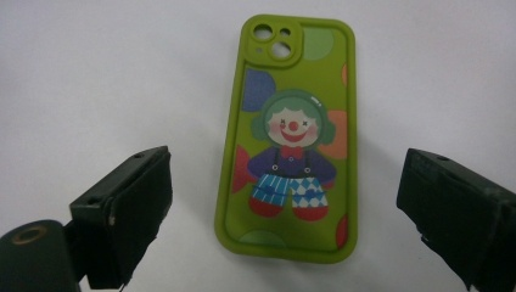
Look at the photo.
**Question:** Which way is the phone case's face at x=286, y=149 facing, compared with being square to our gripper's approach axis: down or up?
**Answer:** Up.

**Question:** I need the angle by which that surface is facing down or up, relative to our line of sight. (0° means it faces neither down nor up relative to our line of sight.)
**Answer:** 16 degrees up.

